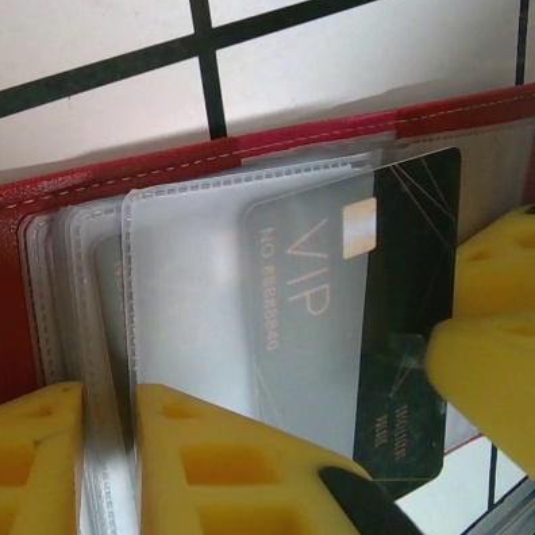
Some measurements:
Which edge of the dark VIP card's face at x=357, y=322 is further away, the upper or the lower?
the lower edge
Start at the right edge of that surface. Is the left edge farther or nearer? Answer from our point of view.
nearer
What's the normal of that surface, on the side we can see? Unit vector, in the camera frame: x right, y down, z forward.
x=0.60, y=0.29, z=-0.75
